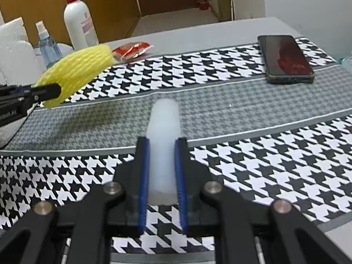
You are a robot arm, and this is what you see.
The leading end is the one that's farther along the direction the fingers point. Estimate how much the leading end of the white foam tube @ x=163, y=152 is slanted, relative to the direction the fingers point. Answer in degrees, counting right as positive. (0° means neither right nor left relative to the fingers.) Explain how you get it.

Ends: upper x=167, y=98; lower x=159, y=205
Axis, lower to upper (right, down, forward): [0.01, -0.70, 0.72]
Fingers: [-0.06, -0.45, 0.89]
Result: 4

